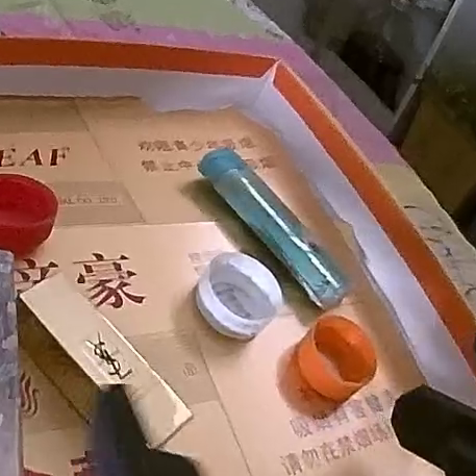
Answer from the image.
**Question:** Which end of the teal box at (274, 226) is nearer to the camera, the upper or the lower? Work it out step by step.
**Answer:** Ends: upper (207, 152); lower (339, 303)
Axis, lower to upper (right, down, forward): x=-0.63, y=-0.72, z=0.31
Result: Lower.

